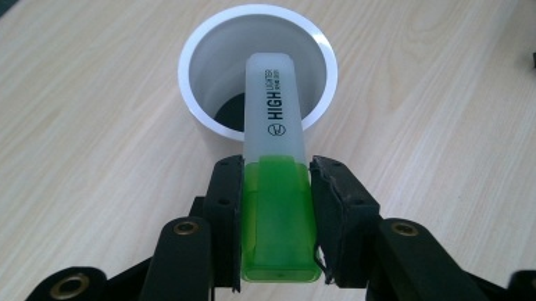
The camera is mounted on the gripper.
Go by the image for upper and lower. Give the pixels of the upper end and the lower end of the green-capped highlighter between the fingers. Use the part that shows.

(270, 52) and (280, 281)

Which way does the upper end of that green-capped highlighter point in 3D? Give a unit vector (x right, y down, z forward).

x=-0.02, y=-0.78, z=0.63

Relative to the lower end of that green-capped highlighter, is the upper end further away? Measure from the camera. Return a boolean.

True

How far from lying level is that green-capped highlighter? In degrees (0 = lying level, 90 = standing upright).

19°

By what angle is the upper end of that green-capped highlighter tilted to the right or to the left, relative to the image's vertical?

Left by 2°

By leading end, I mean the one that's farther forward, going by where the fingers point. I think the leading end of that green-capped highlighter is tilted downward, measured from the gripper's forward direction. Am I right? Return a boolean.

False

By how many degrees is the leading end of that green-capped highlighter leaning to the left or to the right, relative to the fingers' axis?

Right by 1°

